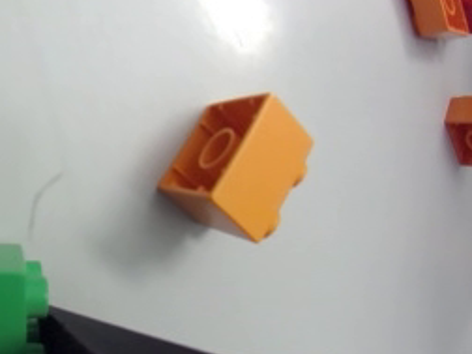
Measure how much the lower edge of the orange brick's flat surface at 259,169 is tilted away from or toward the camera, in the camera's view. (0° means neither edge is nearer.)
2° away
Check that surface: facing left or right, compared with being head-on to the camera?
right
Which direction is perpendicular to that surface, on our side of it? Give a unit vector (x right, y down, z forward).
[0.55, 0.04, -0.83]
